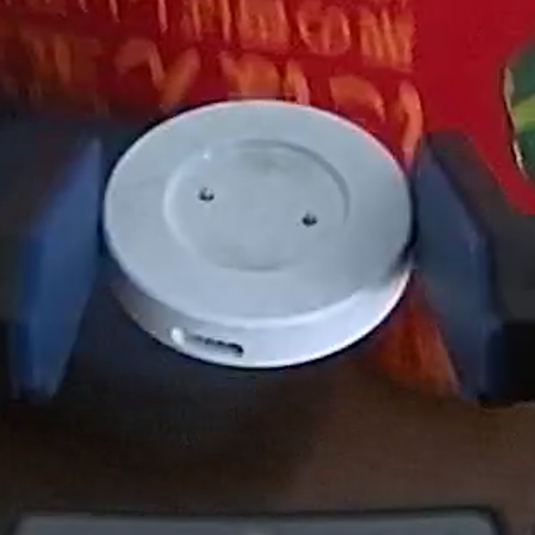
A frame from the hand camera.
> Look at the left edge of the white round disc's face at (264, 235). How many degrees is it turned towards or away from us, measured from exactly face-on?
away from us by 3°
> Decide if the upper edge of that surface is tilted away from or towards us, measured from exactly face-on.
away from us
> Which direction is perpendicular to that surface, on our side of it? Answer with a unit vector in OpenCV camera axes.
[-0.03, -0.66, -0.75]
